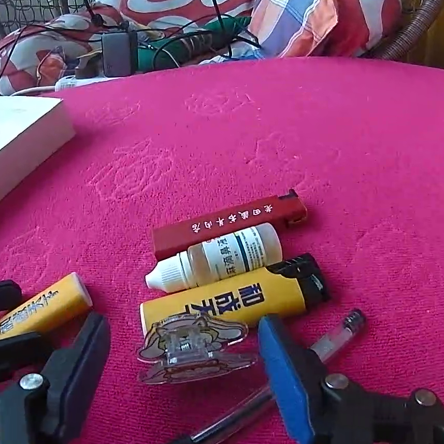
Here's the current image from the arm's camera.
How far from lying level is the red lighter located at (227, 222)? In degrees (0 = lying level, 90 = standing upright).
0°
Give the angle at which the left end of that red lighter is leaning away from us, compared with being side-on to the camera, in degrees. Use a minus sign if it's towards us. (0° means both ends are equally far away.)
-6
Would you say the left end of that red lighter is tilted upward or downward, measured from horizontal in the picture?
down
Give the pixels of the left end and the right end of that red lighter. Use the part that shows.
(151, 244) and (303, 200)
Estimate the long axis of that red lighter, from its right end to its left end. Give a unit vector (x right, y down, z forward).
x=-0.96, y=0.28, z=-0.09
